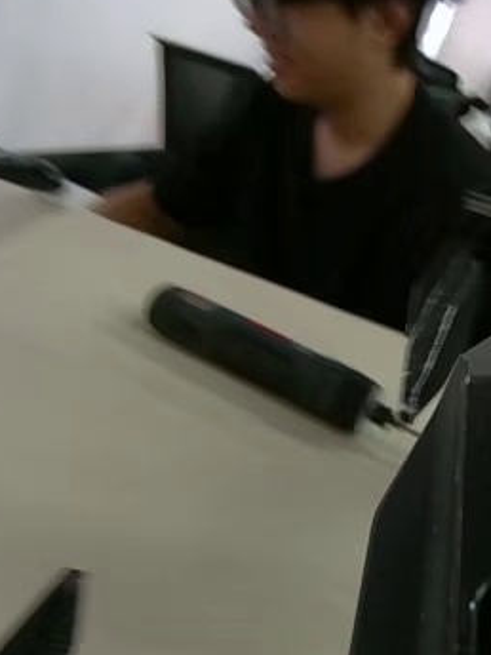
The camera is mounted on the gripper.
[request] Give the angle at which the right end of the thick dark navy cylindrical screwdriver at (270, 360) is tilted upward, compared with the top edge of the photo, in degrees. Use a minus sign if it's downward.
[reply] -26
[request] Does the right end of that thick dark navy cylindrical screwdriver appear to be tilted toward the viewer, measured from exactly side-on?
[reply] yes
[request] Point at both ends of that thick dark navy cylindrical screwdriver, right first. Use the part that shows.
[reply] (381, 414) and (151, 301)
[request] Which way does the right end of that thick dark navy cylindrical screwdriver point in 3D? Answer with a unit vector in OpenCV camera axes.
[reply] x=0.83, y=0.43, z=-0.35
